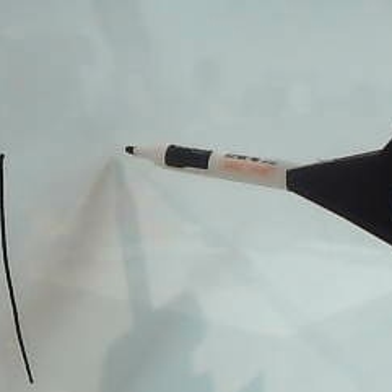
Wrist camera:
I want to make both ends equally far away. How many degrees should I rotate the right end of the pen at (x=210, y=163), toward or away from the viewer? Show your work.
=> Ends: right (x=293, y=177); left (x=125, y=148)
Axis, left to right (right, down, forward): x=0.67, y=0.13, z=-0.73
Result: turn it 47 degrees away from the viewer
